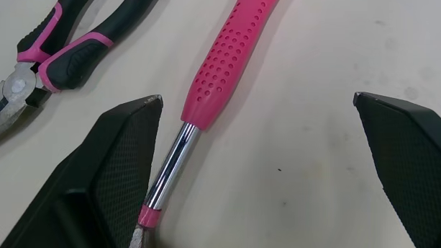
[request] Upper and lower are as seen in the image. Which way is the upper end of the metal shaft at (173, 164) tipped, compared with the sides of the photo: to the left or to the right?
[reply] To the right.
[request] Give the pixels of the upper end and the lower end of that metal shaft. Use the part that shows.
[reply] (193, 125) and (151, 208)
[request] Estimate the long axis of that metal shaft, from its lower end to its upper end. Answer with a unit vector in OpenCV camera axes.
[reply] [0.44, -0.89, 0.07]
